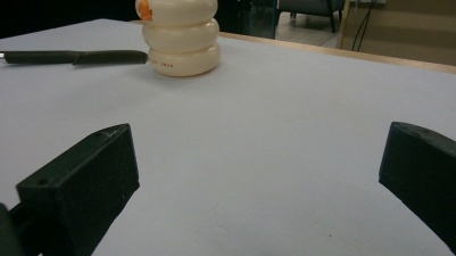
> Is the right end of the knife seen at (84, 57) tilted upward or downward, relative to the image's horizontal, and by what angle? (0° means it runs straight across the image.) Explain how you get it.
Ends: right (147, 57); left (1, 57)
Result: 0 degrees
